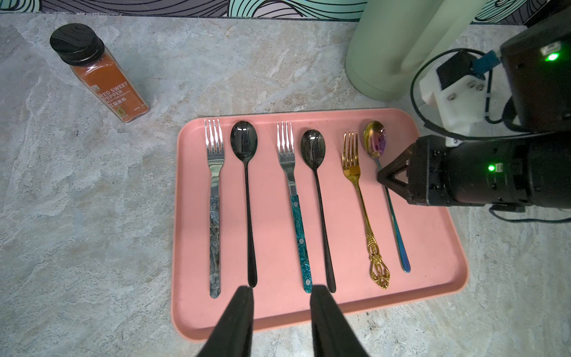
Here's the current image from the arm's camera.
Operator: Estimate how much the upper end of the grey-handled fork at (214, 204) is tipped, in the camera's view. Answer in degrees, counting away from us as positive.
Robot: 18
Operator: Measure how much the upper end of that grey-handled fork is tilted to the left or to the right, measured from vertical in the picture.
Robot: 0°
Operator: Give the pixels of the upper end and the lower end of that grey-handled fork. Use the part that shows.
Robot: (215, 119) and (214, 298)
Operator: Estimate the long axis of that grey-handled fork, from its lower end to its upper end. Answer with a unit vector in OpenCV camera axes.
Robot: x=-0.11, y=-0.93, z=0.35
